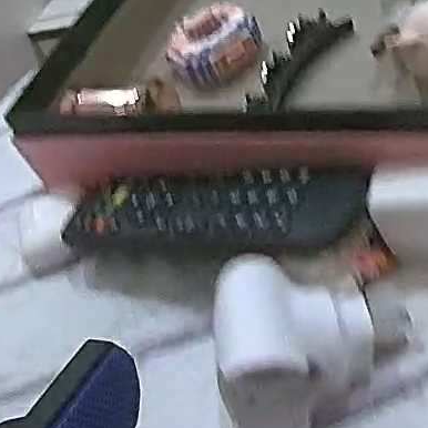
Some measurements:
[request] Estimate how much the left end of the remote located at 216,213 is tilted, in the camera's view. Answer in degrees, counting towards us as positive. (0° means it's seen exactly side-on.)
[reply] -36
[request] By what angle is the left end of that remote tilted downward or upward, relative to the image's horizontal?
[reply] down by 3 degrees
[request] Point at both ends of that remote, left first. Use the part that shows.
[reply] 62,219 and 372,205
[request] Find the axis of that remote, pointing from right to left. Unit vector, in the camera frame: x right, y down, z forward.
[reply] x=-0.82, y=0.04, z=0.57
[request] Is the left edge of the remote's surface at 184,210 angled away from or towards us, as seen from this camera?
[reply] away
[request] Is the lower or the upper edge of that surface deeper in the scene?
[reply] upper
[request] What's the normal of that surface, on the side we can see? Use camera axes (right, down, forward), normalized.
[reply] x=-0.42, y=-0.71, z=-0.56
